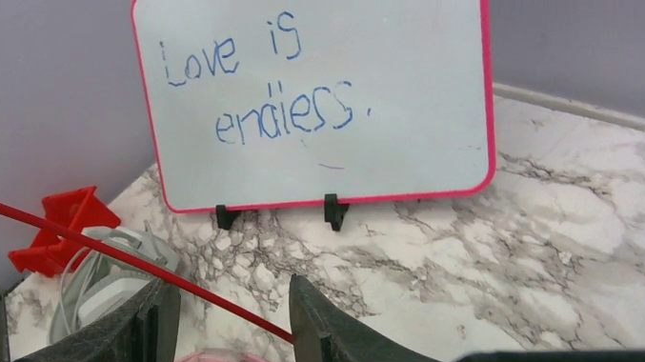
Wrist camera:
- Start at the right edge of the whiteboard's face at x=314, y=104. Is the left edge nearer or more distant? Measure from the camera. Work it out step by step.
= Normal (right, down, forward): (-0.41, 0.12, -0.90)
Result: more distant
